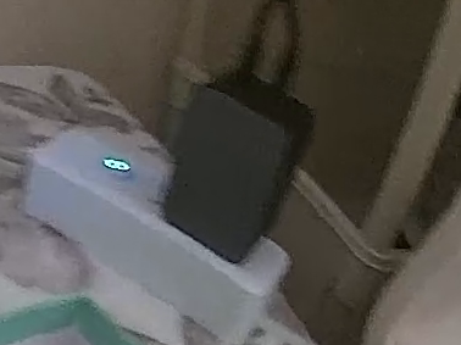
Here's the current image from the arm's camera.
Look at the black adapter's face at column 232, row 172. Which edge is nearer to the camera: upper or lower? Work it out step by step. Normal (right, down, forward): x=-0.29, y=0.33, z=-0.90
Result: Upper
